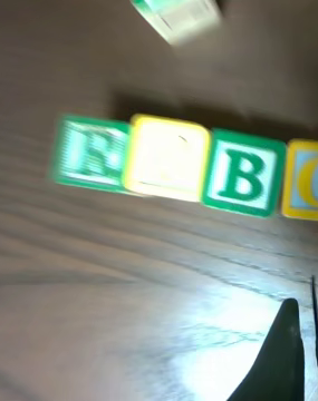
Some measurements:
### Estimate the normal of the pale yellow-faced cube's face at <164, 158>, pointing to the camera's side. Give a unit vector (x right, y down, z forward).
(-0.40, 0.01, -0.91)

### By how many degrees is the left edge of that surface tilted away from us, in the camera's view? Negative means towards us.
23

